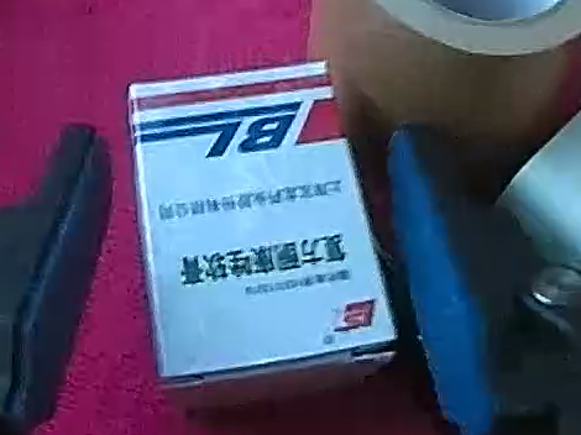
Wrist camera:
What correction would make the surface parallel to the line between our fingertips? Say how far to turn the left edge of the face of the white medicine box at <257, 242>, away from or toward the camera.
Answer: 0°
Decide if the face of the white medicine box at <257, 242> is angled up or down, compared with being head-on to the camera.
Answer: up
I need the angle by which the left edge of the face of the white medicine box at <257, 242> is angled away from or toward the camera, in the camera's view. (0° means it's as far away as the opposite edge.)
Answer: toward by 1°
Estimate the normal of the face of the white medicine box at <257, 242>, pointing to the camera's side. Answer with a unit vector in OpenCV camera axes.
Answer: [0.06, -0.37, -0.93]
